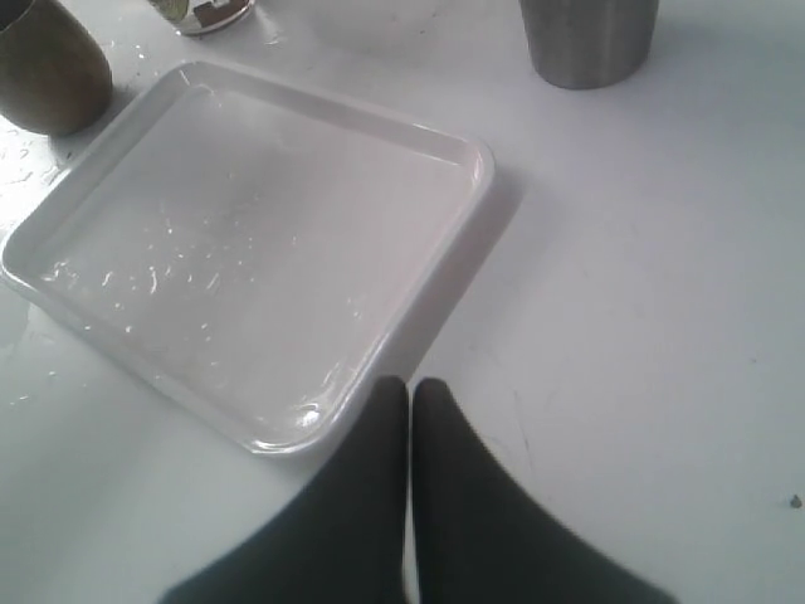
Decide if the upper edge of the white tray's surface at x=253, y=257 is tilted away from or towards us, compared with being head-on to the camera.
away

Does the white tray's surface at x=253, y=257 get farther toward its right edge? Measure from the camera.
nope

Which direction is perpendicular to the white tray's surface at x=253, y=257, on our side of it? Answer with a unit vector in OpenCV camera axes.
x=-0.24, y=-0.48, z=-0.84

